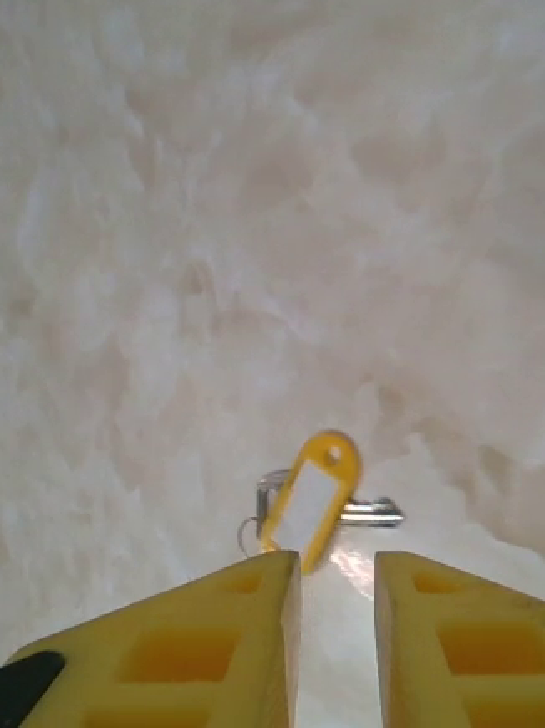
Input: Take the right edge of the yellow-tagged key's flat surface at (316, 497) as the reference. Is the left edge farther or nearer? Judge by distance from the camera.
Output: farther
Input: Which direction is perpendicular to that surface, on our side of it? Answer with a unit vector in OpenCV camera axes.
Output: [-0.65, -0.12, -0.75]
